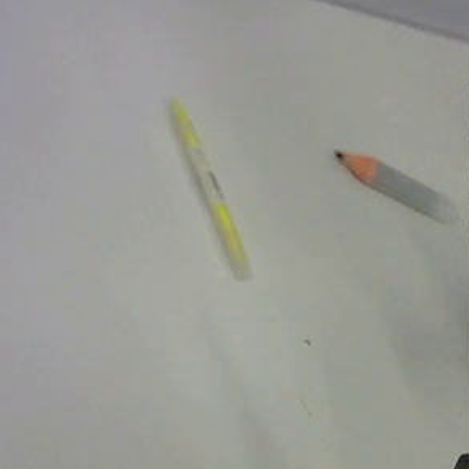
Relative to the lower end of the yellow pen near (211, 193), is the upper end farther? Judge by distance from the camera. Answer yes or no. Yes.
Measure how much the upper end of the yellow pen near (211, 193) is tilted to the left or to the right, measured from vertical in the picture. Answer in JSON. {"direction": "left", "degrees": 23}
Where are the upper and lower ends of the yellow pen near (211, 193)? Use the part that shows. (172, 99) and (247, 279)
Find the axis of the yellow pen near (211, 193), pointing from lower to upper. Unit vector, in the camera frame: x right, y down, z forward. x=-0.28, y=-0.76, z=0.59
